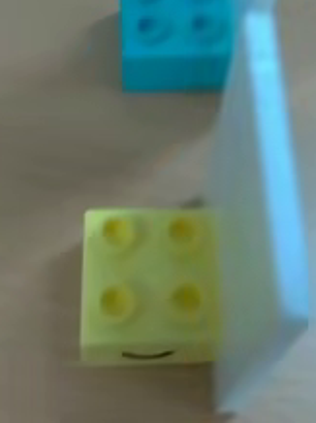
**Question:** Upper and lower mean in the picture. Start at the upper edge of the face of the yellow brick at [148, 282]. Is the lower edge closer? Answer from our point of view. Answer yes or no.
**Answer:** Yes

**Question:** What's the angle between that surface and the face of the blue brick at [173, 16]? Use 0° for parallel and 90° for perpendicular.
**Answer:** 5 deg

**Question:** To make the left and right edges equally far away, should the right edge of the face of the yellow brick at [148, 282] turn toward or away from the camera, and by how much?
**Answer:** Turn it toward the camera by 2 deg

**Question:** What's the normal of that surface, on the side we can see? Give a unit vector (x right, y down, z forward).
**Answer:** (0.04, -0.37, -0.93)

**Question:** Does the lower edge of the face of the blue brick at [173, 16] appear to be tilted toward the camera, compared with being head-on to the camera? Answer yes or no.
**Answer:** Yes

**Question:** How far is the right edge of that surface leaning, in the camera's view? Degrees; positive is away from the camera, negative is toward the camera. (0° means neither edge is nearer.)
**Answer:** 5

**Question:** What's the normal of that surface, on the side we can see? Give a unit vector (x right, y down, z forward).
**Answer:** (0.06, -0.30, -0.95)

